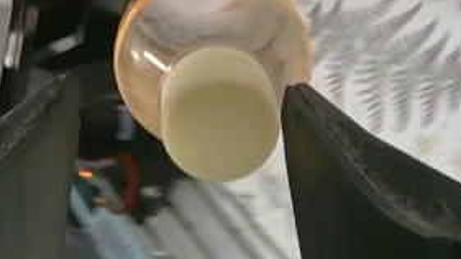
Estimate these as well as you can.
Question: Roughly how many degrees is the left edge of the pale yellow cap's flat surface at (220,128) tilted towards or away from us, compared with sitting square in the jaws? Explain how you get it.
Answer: Normal (right, down, forward): x=0.10, y=0.36, z=-0.93
Line between the fingertips: x=1.00, y=0.00, z=0.06
Result: towards by 2 degrees

